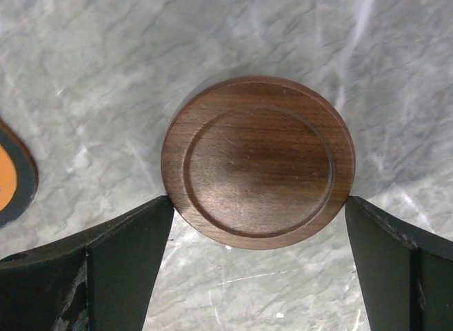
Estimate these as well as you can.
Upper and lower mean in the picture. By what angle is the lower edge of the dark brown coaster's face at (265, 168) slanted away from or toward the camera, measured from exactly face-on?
24° away
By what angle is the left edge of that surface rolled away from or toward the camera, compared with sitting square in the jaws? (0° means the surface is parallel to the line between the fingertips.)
0°
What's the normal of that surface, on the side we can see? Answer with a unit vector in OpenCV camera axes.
(-0.14, 0.40, -0.91)
